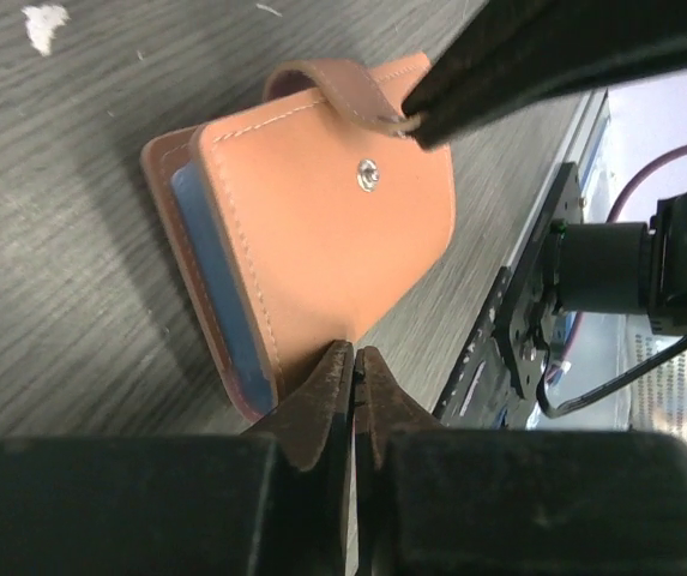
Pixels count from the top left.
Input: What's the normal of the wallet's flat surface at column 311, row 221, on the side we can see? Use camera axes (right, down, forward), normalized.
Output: x=0.81, y=0.07, z=-0.58
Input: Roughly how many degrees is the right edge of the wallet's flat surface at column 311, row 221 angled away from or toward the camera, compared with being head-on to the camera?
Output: away from the camera by 51 degrees
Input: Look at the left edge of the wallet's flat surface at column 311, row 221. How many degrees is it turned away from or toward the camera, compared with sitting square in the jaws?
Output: toward the camera by 56 degrees
